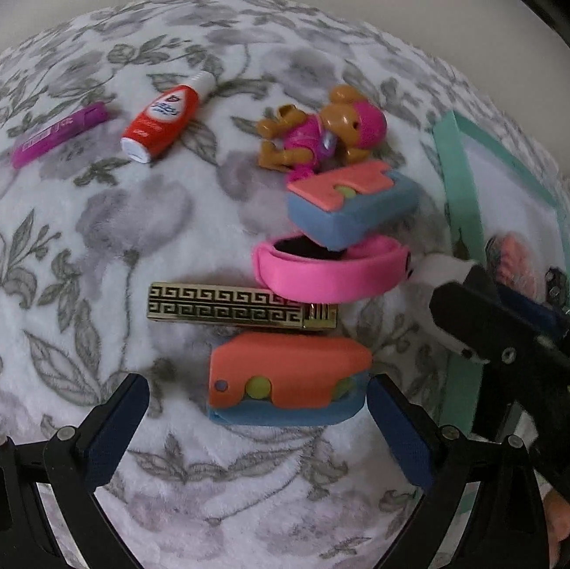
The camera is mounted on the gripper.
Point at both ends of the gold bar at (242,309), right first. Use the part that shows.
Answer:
(338,319) and (147,297)
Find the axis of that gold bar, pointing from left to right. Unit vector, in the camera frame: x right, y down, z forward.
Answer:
x=0.98, y=0.12, z=0.19
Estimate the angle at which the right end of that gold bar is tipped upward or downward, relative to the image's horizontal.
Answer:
6° down.
